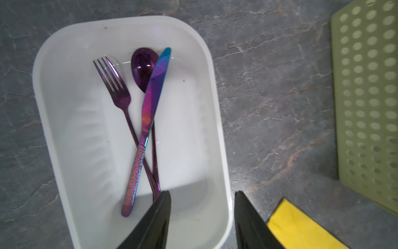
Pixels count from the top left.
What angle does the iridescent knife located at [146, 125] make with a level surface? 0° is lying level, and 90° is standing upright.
7 deg
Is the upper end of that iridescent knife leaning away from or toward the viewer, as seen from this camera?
toward the viewer
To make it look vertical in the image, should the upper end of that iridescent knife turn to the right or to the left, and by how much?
turn it to the left by 13 deg
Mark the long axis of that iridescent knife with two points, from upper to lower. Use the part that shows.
[164, 45] and [125, 216]
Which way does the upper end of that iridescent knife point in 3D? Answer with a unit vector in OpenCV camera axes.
(0.28, -0.94, -0.18)
